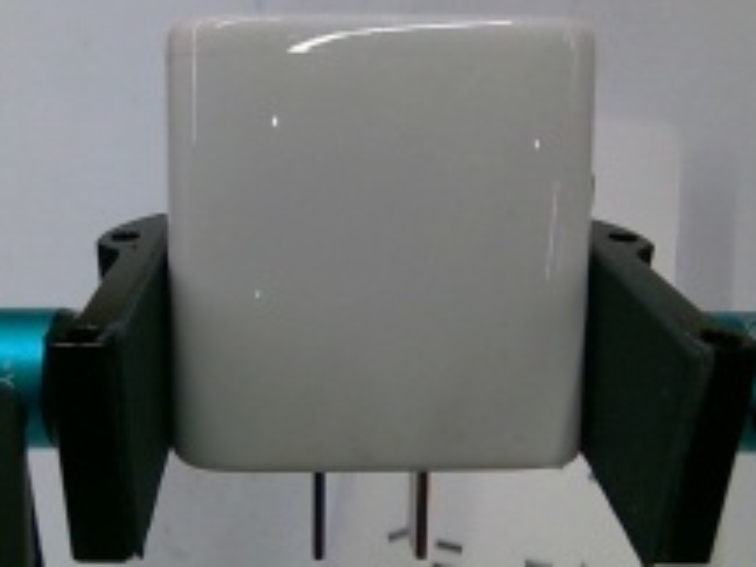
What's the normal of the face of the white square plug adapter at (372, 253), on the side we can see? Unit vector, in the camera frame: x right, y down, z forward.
x=0.10, y=0.13, z=-0.99
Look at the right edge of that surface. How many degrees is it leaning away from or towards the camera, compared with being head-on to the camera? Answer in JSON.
{"direction": "away", "degrees": 5}
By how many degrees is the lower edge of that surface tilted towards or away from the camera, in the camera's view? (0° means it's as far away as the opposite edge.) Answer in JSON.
{"direction": "away", "degrees": 6}
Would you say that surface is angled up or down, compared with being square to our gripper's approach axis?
Up
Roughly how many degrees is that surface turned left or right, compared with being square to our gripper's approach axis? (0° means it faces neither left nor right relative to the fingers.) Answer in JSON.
{"direction": "none", "degrees": 0}
